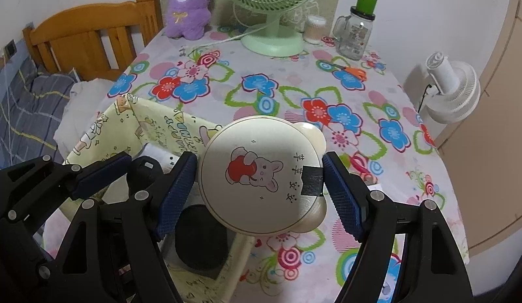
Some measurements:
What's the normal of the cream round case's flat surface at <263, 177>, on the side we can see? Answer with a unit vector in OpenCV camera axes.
x=-0.01, y=-0.28, z=-0.96
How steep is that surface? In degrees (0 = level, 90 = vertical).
17°
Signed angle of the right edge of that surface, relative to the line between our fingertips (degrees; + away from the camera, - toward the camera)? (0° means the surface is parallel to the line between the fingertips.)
-1
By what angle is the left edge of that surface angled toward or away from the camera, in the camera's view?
0°
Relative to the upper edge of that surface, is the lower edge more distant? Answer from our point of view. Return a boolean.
false
